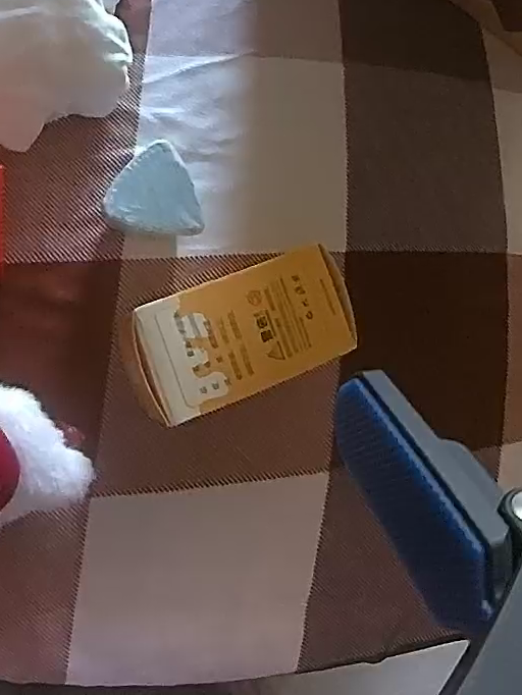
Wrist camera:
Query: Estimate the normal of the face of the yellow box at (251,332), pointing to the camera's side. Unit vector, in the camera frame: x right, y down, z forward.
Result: (0.34, -0.07, -0.94)
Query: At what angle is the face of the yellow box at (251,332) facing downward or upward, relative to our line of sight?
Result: 6 degrees up
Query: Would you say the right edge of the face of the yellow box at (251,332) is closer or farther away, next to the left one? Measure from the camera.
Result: farther away
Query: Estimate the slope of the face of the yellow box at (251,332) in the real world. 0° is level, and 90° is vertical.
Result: 1 degree
